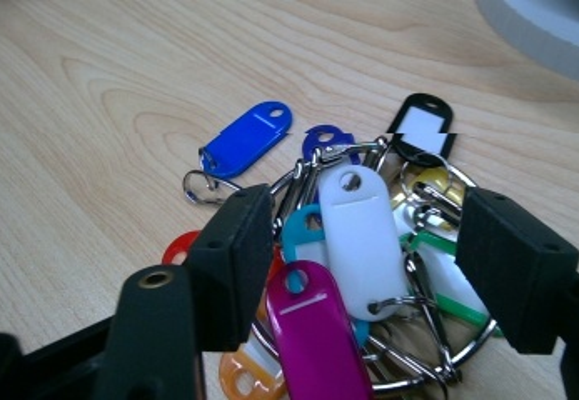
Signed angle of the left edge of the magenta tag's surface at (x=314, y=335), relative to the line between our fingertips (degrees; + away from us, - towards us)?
5
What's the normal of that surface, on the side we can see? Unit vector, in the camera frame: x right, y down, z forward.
[-0.19, -0.46, -0.87]
